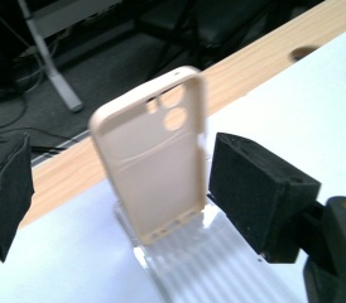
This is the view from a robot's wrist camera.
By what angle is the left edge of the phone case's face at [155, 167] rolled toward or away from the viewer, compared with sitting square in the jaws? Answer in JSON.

{"direction": "toward", "degrees": 23}

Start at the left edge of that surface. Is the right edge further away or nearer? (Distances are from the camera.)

further away

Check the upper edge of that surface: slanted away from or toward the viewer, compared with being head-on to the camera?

toward

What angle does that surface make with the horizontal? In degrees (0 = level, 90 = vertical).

84 degrees

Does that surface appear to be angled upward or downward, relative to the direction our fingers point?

down

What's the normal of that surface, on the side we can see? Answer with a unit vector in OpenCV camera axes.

[0.55, 0.57, -0.61]

